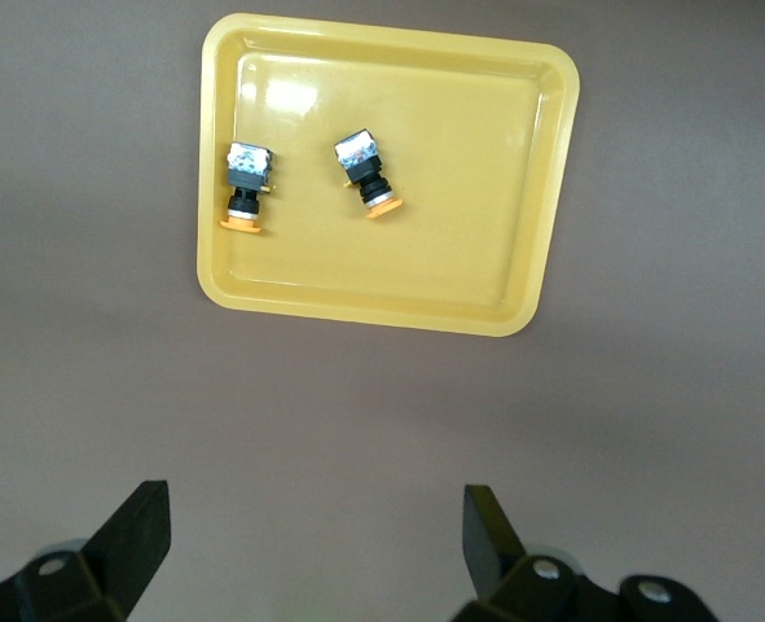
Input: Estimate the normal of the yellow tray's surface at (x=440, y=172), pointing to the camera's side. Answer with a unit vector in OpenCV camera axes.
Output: (0.02, 0.25, -0.97)
